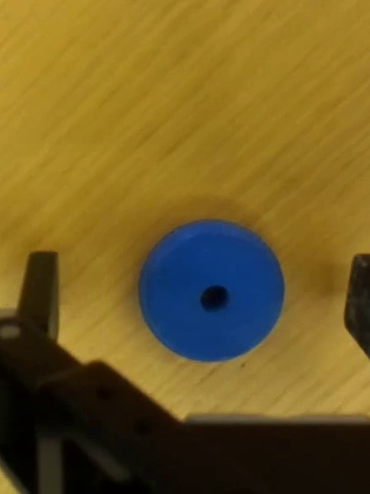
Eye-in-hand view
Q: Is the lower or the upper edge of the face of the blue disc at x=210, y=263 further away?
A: The lower edge
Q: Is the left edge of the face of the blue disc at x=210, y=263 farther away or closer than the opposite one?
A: Closer
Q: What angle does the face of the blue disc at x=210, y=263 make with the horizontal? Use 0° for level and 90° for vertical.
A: 4 degrees
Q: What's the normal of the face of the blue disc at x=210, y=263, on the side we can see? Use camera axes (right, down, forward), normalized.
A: (0.13, 0.26, -0.96)
